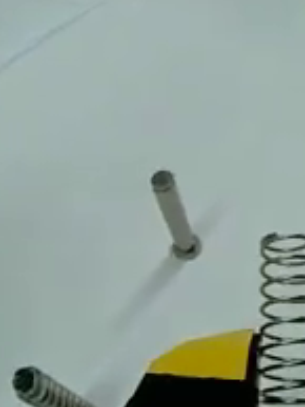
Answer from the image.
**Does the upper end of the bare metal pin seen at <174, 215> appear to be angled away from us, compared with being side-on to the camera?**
No.

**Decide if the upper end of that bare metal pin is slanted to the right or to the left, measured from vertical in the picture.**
To the left.

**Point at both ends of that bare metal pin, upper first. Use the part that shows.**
<159, 171> and <191, 258>

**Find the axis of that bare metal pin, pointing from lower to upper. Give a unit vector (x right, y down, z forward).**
x=-0.25, y=-0.64, z=-0.72

